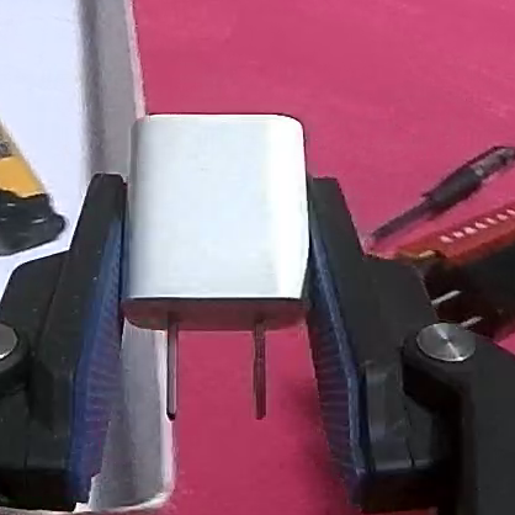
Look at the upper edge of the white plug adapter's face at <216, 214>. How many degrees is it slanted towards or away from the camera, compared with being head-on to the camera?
21° away.
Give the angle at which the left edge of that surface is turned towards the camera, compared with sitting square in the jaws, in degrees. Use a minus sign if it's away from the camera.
-2
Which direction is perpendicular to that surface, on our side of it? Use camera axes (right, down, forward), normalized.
[0.04, -0.31, -0.95]
